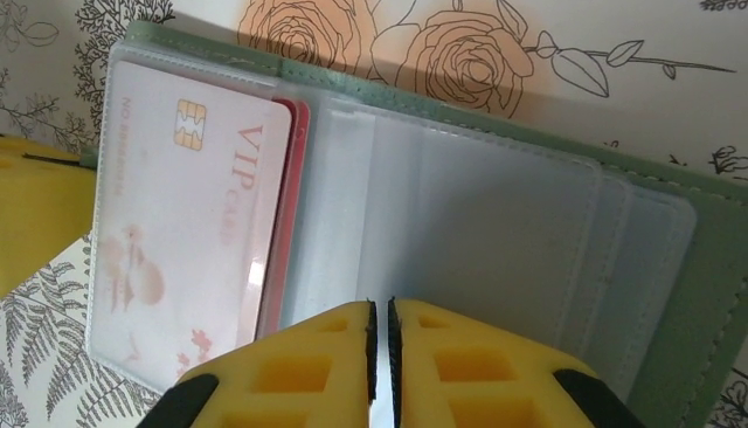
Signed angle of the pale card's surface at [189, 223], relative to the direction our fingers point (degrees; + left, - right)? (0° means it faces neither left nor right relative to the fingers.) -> 22
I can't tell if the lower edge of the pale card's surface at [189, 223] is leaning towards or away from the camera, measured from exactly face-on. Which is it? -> away
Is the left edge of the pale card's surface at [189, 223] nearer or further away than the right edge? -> further away
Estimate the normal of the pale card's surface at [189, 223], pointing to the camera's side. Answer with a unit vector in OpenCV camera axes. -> (-0.37, 0.25, -0.90)
